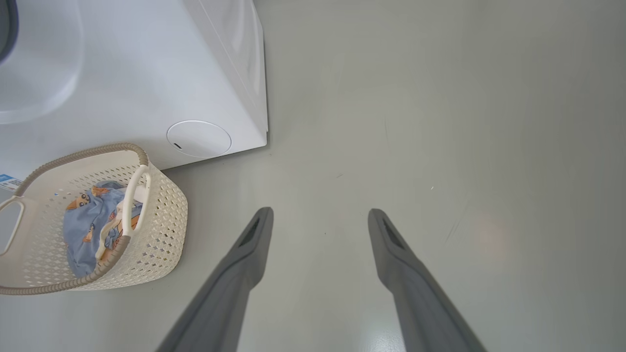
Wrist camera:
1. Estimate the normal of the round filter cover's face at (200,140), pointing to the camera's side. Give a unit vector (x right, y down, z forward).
(0.12, 0.88, -0.46)
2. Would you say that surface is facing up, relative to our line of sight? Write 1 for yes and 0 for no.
0
